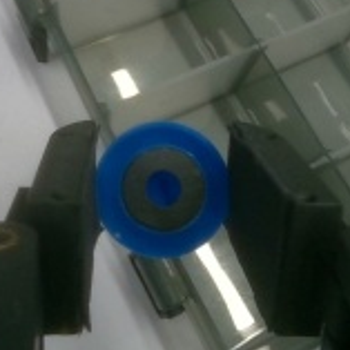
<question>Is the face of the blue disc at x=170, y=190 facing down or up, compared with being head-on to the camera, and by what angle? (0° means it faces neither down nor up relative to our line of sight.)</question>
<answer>down by 4 degrees</answer>
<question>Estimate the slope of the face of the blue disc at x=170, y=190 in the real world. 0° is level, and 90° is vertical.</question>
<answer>19 degrees</answer>
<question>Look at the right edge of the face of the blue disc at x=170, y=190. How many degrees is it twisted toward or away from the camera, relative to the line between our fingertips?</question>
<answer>toward by 7 degrees</answer>
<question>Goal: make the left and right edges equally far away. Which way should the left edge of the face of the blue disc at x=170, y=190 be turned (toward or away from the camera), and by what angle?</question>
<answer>0 degrees</answer>
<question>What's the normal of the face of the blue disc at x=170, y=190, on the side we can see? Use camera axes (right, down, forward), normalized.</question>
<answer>(0.01, 0.03, -1.00)</answer>
